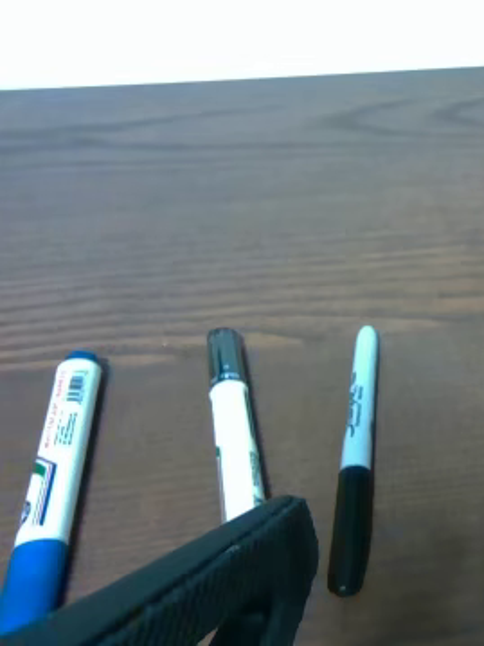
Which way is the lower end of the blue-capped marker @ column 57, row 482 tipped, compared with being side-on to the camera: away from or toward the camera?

toward the camera

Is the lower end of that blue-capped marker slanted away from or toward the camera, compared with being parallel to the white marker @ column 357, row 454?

toward the camera

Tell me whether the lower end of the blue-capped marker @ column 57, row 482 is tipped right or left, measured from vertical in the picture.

left

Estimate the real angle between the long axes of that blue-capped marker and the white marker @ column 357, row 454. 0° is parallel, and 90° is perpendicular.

13°

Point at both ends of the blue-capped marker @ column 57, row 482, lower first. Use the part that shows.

column 28, row 629 and column 82, row 351

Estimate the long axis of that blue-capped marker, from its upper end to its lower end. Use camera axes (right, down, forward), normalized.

[0.04, 0.68, -0.74]

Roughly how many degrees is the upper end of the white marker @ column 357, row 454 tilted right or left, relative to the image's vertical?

right by 4°

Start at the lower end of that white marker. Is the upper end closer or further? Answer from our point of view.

further

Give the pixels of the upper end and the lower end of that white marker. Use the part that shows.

column 367, row 326 and column 347, row 594

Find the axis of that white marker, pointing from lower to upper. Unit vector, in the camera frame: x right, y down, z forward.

[0.17, -0.74, 0.65]

